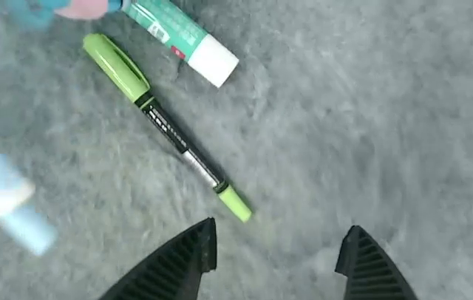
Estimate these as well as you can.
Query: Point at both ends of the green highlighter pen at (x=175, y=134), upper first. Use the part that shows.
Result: (x=88, y=34) and (x=248, y=219)
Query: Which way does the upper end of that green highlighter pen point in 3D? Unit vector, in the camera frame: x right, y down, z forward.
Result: [-0.62, -0.76, -0.20]
